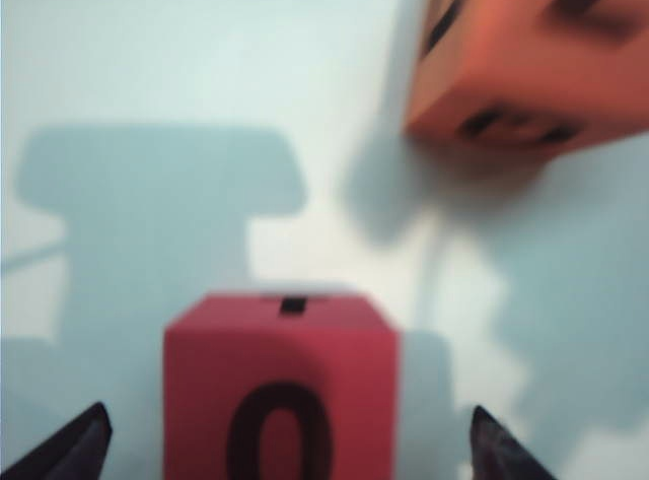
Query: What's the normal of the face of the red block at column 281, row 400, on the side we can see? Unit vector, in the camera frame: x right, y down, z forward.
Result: (0.05, 0.07, -1.00)
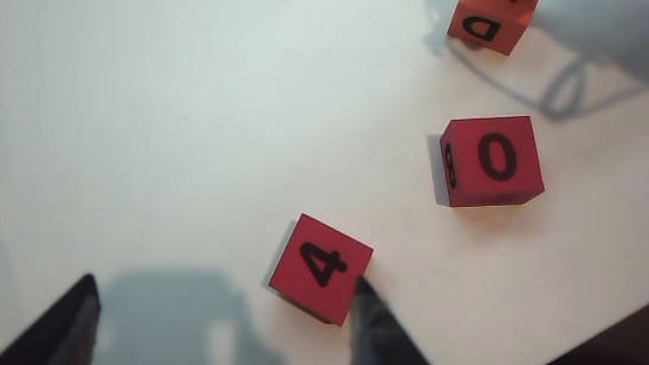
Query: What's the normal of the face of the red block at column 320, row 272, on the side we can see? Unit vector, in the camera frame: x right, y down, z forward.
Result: (-0.04, -0.20, -0.98)
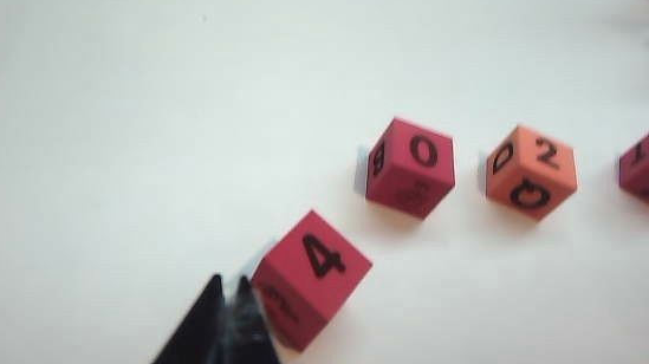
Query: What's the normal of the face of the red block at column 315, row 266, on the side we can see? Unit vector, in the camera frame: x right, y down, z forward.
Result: (0.34, -0.56, -0.75)
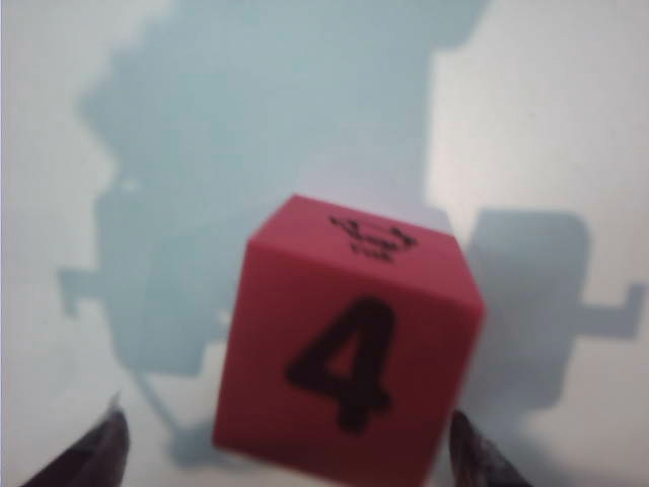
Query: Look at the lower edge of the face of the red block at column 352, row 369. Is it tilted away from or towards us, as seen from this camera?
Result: away
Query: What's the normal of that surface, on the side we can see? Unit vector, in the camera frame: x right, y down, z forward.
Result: (-0.15, 0.26, -0.95)
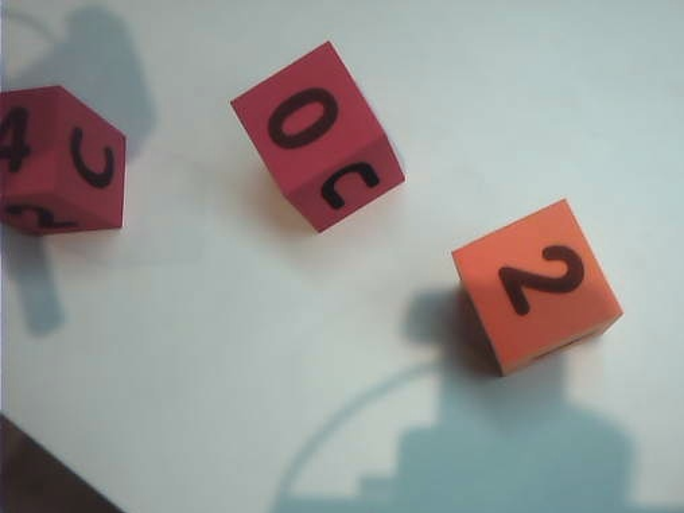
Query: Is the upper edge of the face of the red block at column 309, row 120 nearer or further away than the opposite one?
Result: further away
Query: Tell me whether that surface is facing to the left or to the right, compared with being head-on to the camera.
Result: left
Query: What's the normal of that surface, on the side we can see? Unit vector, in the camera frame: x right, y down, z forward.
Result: (-0.26, -0.26, -0.93)
